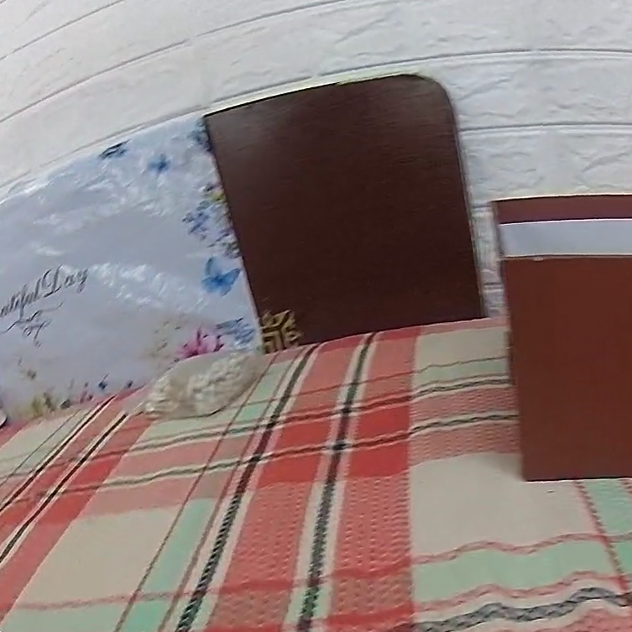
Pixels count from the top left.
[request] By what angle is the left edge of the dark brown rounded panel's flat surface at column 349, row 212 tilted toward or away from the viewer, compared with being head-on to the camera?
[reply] away by 7°
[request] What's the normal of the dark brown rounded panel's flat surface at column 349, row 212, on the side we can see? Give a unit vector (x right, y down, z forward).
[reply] x=-0.18, y=0.18, z=-0.97
